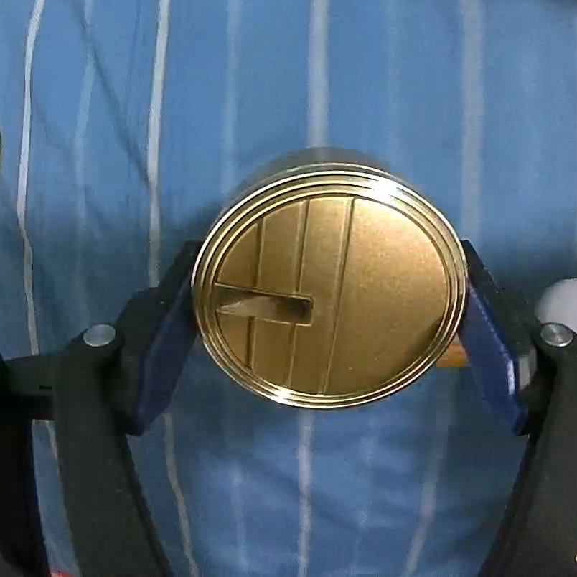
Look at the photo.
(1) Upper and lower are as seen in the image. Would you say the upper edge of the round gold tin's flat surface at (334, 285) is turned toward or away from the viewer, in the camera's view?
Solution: toward
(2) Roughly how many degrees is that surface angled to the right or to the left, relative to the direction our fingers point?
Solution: 1° right
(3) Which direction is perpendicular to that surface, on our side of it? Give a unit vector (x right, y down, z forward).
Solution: x=-0.05, y=0.40, z=-0.91
